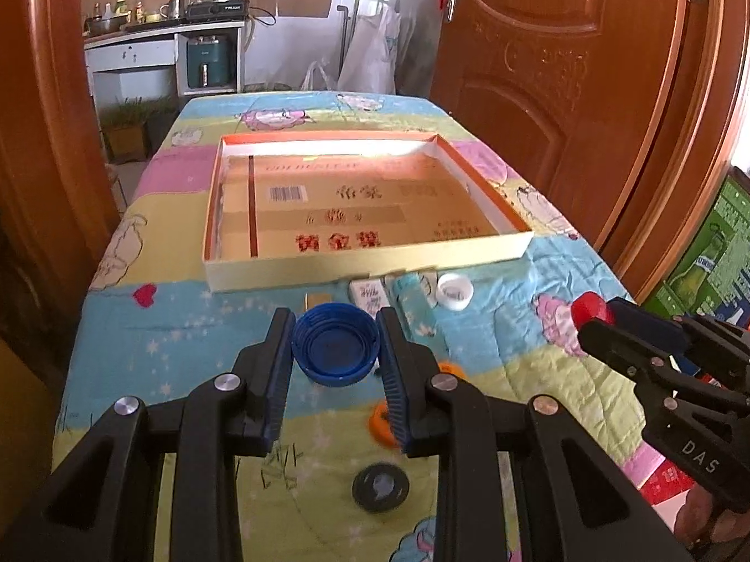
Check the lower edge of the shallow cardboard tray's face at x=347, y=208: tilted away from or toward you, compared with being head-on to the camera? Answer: Toward.
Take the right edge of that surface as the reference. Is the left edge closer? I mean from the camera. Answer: Yes.
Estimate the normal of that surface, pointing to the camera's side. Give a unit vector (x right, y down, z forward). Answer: (0.19, -0.64, -0.74)
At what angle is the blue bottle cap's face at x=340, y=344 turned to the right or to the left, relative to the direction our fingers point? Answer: Right by 2 deg.
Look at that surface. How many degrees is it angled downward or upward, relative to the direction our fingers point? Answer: Up by 37 deg.
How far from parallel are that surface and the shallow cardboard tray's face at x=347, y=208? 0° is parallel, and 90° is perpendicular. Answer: 27 deg.
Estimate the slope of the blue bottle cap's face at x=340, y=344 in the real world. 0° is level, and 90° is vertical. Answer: 29 deg.
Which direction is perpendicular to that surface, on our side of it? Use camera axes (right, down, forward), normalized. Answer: (0.14, -0.23, -0.96)
